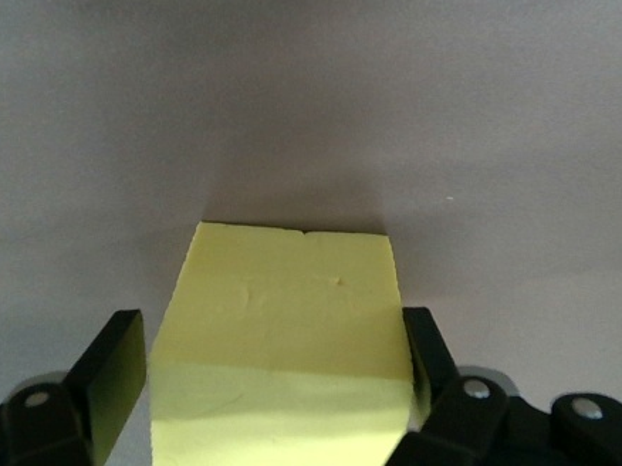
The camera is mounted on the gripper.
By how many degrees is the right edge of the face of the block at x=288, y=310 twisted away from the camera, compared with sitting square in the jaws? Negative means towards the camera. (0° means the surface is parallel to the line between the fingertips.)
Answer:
5
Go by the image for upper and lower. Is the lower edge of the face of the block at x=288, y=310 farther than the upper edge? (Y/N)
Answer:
N
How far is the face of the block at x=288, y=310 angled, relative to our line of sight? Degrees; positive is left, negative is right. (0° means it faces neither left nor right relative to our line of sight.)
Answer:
-6
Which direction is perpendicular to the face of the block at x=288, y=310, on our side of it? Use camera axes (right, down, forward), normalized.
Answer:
x=0.08, y=-0.83, z=-0.55
